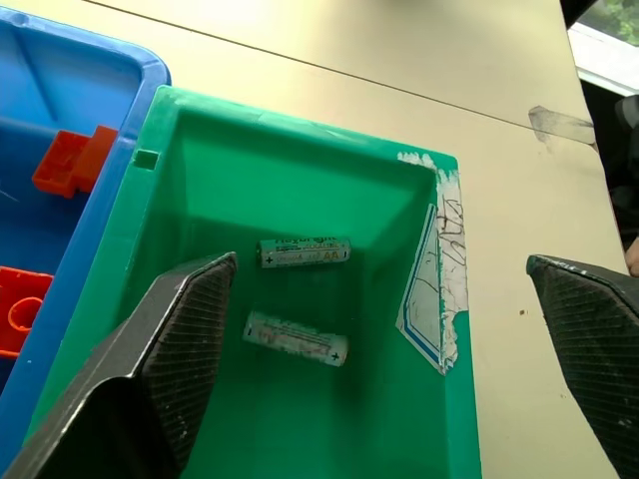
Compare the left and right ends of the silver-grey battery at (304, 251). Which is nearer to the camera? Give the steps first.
Ends: right (350, 248); left (258, 255)
Axis, left to right (right, down, forward): x=0.95, y=-0.07, z=0.32
Result: The left end

